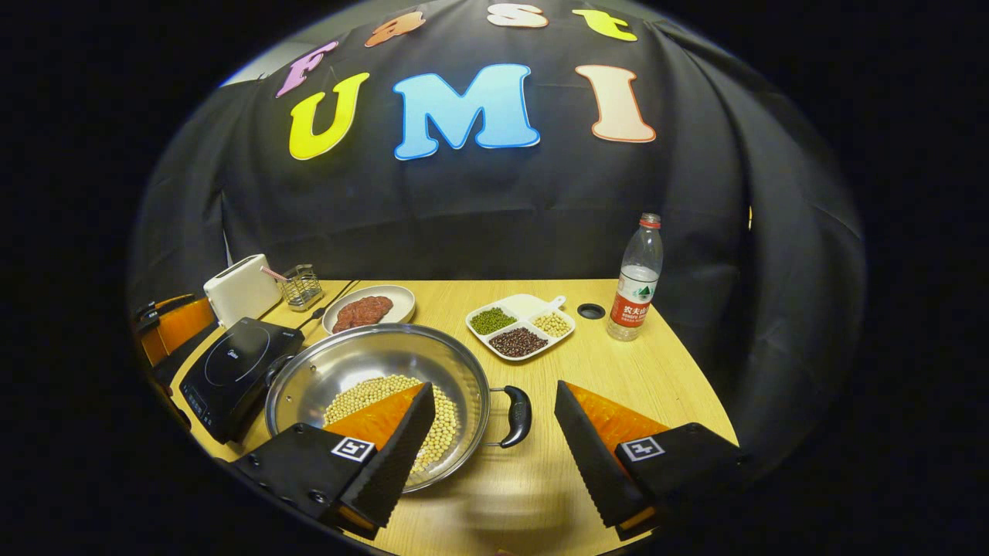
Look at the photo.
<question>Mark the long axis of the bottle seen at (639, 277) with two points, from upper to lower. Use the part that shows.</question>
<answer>(649, 213) and (620, 340)</answer>
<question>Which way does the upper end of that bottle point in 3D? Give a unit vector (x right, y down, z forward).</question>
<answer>[0.03, -0.95, -0.32]</answer>
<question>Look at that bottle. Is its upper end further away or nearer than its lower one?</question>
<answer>nearer</answer>
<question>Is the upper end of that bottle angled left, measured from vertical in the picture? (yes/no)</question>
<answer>no</answer>
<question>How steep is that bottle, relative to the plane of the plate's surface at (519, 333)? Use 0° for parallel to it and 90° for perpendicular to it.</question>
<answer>80 degrees</answer>
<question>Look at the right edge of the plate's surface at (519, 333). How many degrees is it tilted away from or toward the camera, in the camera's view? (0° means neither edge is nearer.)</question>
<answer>1 degree toward</answer>
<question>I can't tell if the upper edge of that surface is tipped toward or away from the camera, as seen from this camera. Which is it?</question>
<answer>away</answer>
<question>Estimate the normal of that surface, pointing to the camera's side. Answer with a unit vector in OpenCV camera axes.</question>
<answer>[-0.07, -0.89, -0.46]</answer>
